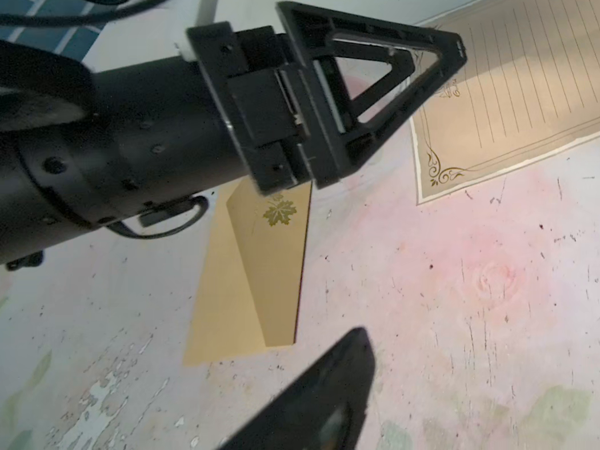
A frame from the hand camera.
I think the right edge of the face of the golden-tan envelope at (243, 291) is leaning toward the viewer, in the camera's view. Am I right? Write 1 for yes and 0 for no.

1

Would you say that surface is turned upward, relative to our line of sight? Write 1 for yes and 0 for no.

1

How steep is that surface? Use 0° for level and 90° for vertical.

1 degree

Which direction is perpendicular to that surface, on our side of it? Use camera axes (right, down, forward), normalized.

x=-0.71, y=-0.21, z=-0.67

